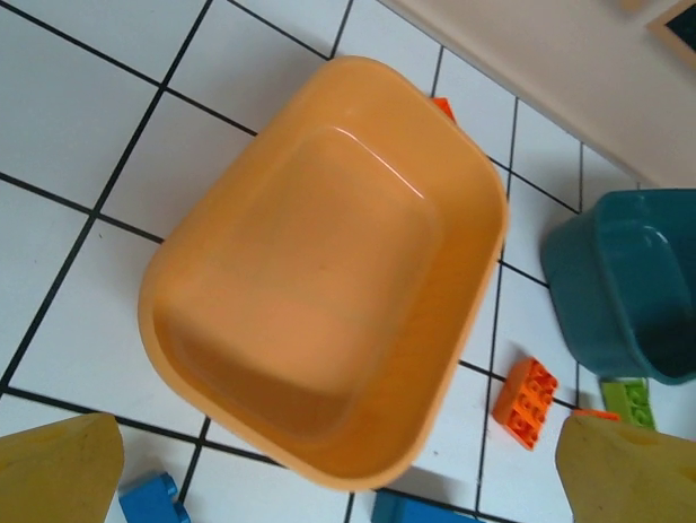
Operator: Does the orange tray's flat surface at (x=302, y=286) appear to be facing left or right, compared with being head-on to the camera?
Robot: Right
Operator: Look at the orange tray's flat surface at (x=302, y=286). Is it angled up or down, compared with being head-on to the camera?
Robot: Up
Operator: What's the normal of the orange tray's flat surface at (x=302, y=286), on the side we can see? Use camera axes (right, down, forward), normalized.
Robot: x=0.47, y=-0.28, z=-0.84
